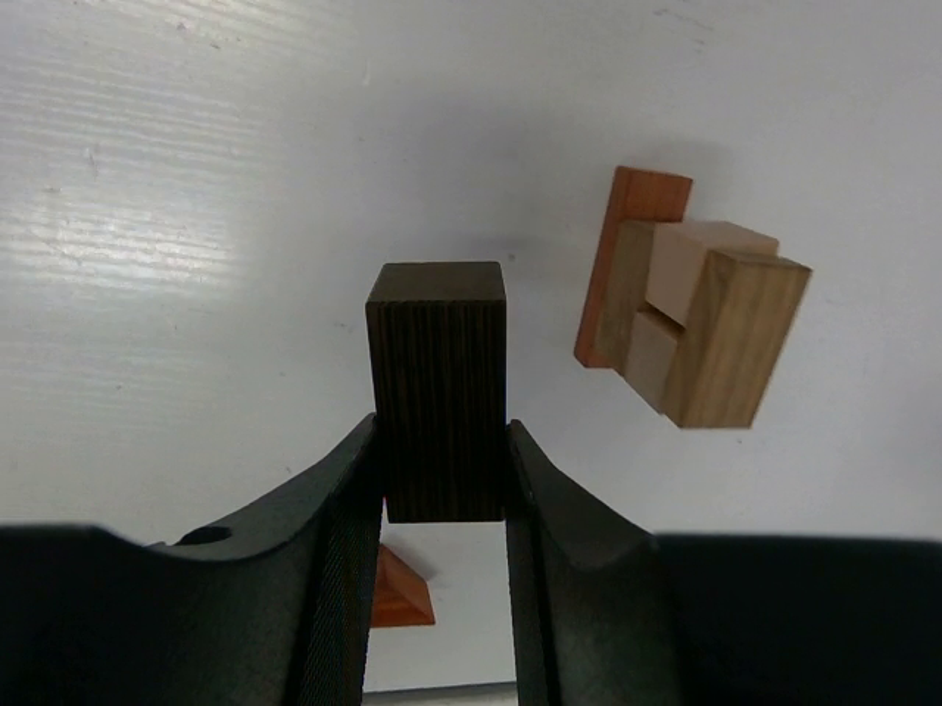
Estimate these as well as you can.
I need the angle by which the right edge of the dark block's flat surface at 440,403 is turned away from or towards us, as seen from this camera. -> 2° away from us
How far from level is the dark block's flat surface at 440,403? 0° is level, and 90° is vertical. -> 9°
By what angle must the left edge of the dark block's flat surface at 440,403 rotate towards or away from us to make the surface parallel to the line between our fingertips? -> Turn it 5° away from us
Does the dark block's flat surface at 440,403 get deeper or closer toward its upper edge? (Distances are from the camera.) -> Closer
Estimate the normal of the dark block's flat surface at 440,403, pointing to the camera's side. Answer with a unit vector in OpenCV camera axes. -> x=0.07, y=0.40, z=-0.92
